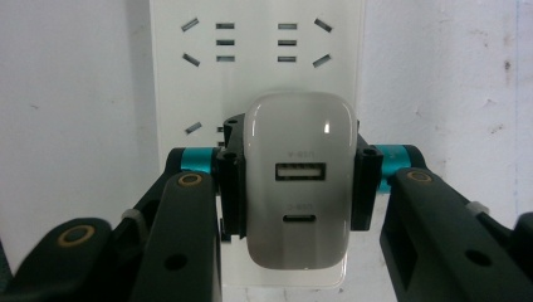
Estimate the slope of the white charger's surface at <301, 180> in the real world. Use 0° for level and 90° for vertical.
1 degree
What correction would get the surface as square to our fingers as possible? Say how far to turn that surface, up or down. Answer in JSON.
{"turn": "down", "degrees": 7}
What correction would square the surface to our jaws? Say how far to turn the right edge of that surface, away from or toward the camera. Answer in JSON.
{"turn": "away", "degrees": 1}
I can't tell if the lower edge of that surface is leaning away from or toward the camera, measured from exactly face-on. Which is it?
away
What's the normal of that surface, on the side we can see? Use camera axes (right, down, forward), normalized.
x=-0.01, y=0.19, z=-0.98
